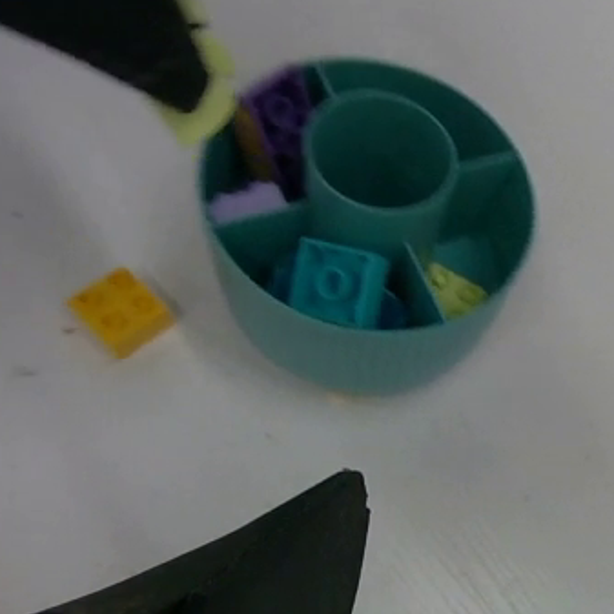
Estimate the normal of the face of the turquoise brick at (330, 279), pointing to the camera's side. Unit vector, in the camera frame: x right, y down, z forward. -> (-0.34, -0.03, -0.94)
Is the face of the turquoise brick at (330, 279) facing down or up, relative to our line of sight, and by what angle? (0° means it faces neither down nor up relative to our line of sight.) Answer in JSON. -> {"direction": "up", "degrees": 4}
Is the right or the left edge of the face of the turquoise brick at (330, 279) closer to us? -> the right edge
